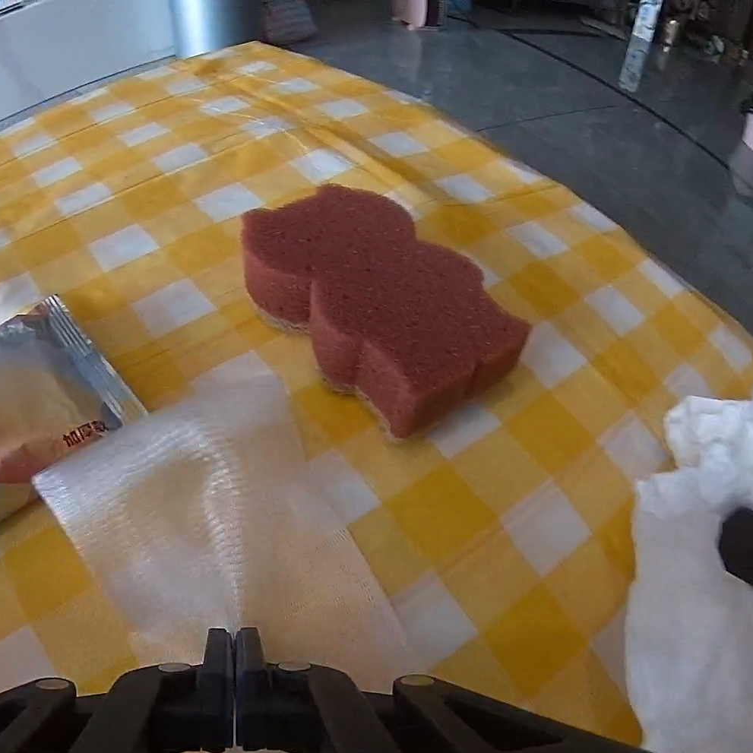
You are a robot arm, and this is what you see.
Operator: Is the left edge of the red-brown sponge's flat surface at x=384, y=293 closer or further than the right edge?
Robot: Closer
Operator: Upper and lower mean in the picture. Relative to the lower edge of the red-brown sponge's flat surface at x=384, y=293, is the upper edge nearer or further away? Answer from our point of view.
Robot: Further away
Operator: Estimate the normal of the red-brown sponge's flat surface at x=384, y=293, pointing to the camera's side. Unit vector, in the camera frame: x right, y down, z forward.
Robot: (0.13, -0.62, -0.77)
